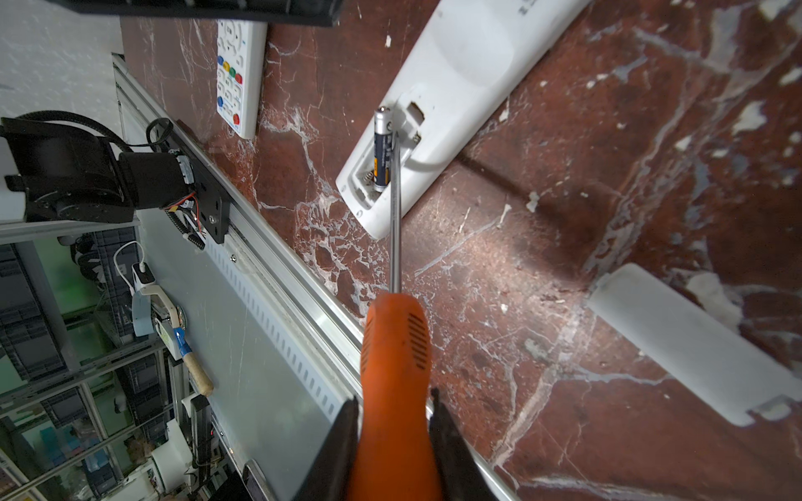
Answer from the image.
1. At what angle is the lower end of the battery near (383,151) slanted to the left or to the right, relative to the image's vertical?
to the left by 1°
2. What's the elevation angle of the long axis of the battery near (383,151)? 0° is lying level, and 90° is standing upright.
13°
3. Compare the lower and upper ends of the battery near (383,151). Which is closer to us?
the upper end
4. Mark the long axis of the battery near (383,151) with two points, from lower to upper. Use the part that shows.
(382,192) and (384,106)
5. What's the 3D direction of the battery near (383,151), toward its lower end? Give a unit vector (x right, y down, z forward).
(-0.06, 0.82, 0.57)
